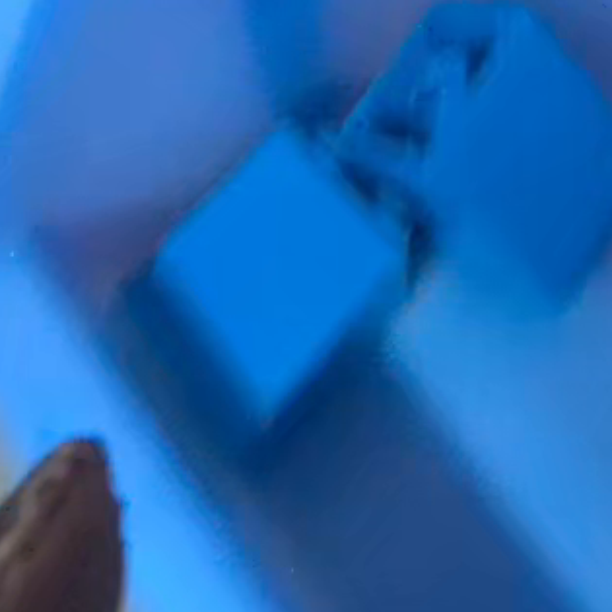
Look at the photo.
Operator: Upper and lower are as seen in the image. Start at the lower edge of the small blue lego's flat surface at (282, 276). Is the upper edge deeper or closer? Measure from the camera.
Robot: deeper
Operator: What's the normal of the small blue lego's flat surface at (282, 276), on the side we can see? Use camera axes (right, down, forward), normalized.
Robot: [-0.09, -0.20, -0.98]
